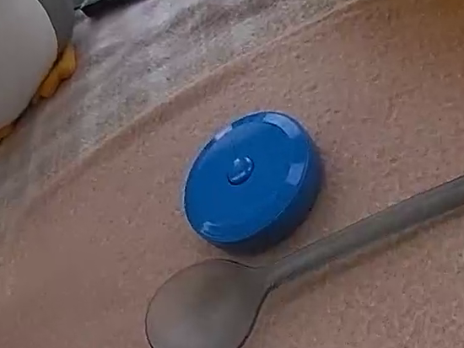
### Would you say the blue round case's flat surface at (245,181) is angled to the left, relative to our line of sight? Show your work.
Normal (right, down, forward): (-0.52, -0.46, -0.72)
Result: Yes

